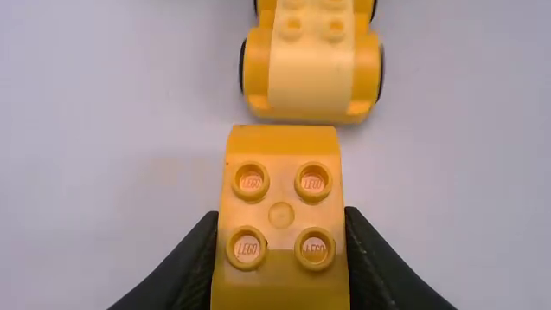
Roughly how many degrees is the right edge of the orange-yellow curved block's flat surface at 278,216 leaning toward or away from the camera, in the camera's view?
toward the camera by 2 degrees
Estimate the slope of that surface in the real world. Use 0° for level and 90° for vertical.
1 degree
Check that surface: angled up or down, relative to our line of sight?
up
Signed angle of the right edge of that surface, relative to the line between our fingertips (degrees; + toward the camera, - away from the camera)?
1
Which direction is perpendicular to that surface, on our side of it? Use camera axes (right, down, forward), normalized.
(-0.04, -0.34, -0.94)
